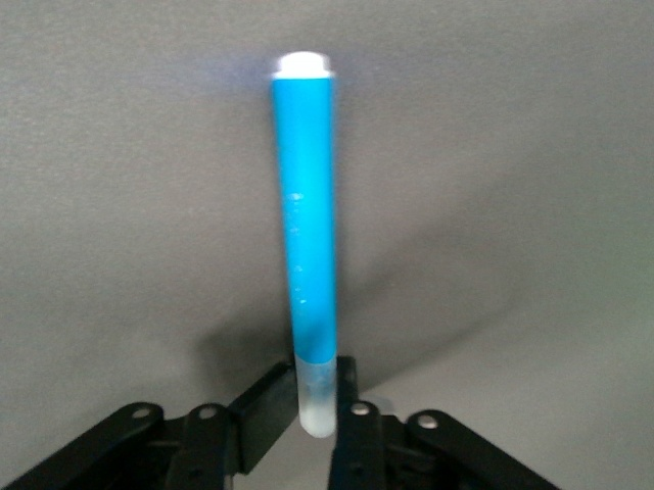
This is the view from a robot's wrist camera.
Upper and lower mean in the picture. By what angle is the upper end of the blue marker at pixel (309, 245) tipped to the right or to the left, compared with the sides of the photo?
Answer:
3 deg left
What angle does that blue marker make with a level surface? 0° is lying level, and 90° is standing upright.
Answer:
2 deg
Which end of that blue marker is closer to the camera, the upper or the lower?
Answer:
upper
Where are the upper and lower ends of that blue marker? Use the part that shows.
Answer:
(299, 51) and (320, 437)
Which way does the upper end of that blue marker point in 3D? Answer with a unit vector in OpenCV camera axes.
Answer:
[-0.03, -0.91, -0.42]
